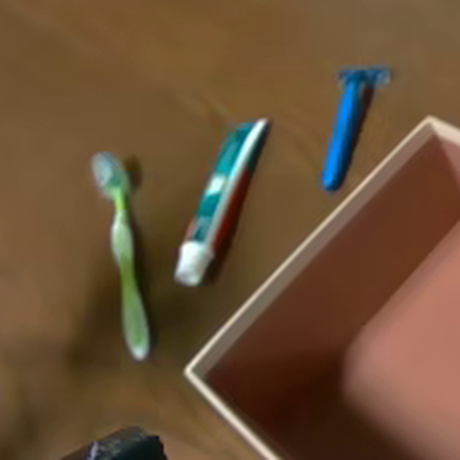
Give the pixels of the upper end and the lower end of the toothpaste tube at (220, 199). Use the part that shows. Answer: (255, 115) and (186, 285)
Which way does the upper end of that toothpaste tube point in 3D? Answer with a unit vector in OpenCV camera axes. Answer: (0.29, -0.80, 0.52)
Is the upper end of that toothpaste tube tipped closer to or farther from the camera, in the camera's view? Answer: farther
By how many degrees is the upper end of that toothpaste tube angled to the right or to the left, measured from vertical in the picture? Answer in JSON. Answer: {"direction": "right", "degrees": 22}
